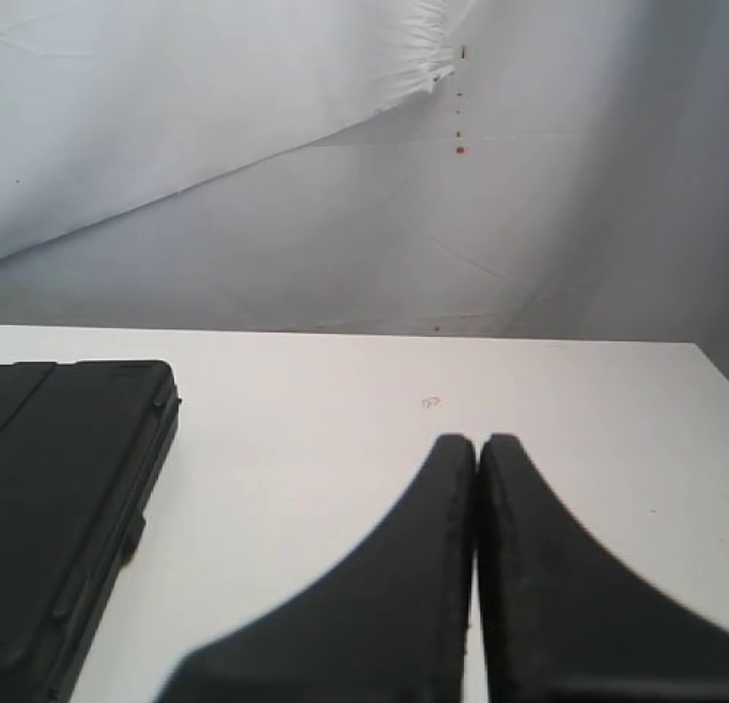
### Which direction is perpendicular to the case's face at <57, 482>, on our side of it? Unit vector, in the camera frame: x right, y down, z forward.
(0.04, -0.90, -0.43)

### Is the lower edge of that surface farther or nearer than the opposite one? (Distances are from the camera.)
Nearer.

